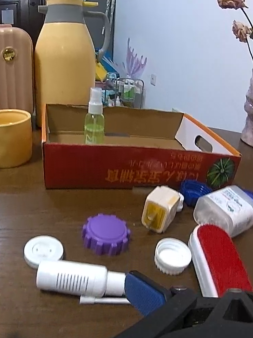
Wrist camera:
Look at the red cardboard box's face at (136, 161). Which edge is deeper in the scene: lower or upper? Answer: the lower edge
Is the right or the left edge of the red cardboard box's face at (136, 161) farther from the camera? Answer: the right edge
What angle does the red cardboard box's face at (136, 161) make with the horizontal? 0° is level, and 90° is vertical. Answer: 87 degrees
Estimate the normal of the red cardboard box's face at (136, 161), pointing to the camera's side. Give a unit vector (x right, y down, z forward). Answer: (0.25, 0.51, -0.82)
